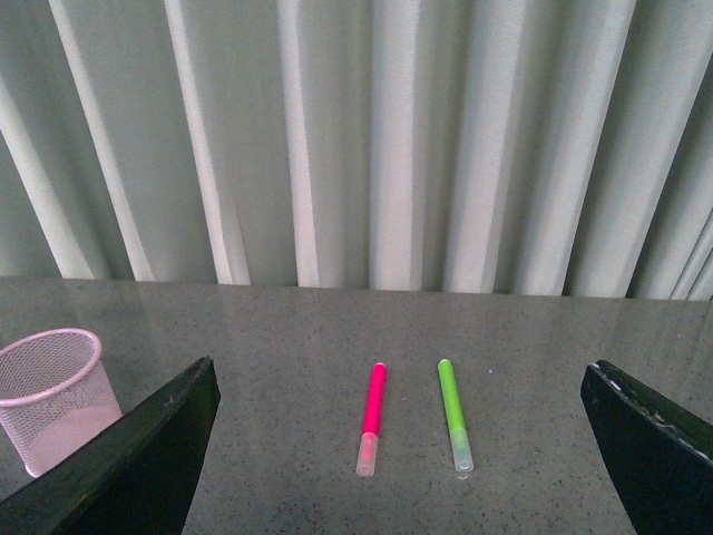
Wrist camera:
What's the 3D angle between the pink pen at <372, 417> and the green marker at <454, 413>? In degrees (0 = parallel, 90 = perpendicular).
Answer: 6°.
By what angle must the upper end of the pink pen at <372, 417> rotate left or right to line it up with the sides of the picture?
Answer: Turn it 8° left.
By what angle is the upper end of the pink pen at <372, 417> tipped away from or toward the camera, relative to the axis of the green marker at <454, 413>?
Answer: 1° toward.
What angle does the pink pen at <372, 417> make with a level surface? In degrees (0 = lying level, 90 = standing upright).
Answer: 2°.
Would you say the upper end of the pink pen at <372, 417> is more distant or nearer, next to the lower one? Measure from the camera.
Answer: More distant.
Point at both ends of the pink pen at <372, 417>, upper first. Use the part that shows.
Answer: <380, 362> and <364, 476>
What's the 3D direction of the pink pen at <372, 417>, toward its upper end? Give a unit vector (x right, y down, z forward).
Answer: [0.14, -0.49, 0.86]
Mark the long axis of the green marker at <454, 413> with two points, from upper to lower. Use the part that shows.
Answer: <443, 359> and <465, 471>
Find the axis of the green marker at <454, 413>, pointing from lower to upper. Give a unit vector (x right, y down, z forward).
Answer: [0.04, -0.48, 0.88]
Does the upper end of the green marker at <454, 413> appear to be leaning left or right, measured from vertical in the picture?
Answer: Left.
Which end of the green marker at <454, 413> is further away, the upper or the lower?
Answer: Upper.
